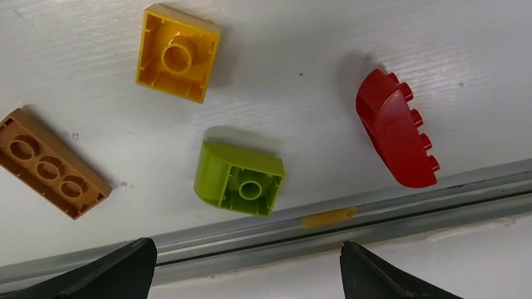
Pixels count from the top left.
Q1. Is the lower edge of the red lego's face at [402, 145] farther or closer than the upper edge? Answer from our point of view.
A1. farther

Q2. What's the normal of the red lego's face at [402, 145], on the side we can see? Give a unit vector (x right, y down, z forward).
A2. x=0.06, y=0.46, z=-0.89

